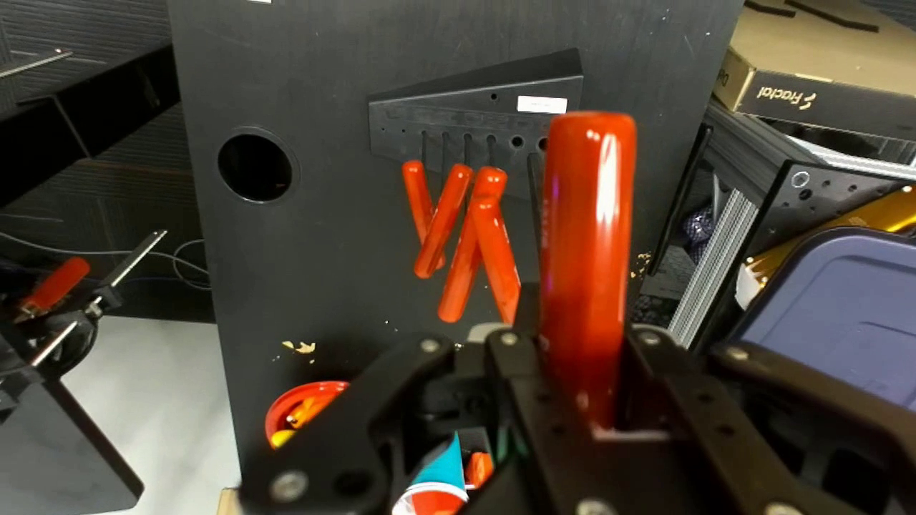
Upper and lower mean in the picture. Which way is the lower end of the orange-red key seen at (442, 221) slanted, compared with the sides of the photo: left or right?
Left
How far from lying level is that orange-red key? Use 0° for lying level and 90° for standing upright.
0 degrees
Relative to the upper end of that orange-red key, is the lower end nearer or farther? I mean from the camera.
Farther
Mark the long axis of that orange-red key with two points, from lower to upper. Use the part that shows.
(420, 277) and (464, 165)
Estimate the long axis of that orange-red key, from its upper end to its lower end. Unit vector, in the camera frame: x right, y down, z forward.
(-0.34, 0.80, 0.50)
